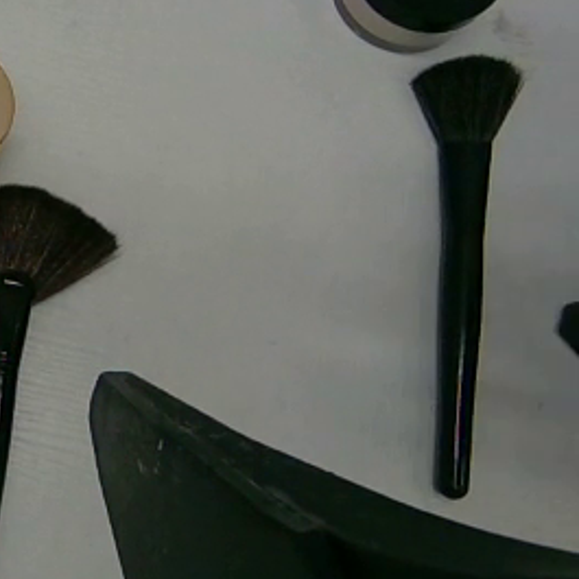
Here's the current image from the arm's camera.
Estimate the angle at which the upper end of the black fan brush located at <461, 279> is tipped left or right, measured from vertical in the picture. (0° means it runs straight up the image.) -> right by 2°
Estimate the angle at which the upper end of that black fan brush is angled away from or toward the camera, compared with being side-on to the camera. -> away from the camera by 18°
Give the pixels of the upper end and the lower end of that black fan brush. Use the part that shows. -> <469, 58> and <452, 497>
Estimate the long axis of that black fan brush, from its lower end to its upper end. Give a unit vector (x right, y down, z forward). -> (0.07, -0.96, 0.27)
